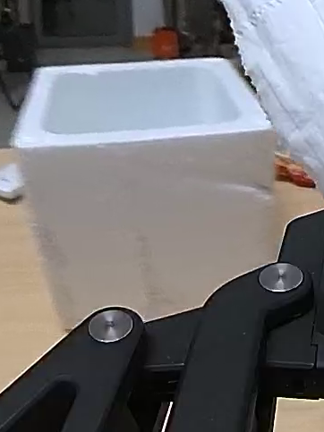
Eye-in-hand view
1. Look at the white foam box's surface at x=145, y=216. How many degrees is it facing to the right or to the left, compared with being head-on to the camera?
Right by 6 degrees.
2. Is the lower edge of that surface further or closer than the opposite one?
Further.
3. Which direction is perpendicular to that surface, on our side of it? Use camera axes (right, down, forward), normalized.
x=0.12, y=0.53, z=-0.84
